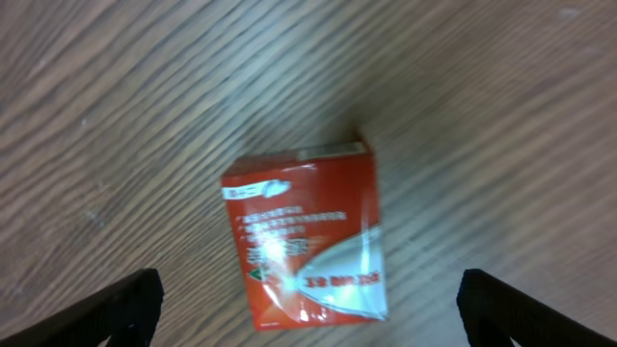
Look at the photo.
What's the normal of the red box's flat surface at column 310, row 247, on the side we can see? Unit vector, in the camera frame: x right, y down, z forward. x=-0.04, y=0.26, z=-0.97
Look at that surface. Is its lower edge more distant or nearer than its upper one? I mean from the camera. more distant
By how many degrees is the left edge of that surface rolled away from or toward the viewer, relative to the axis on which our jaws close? away by 2°
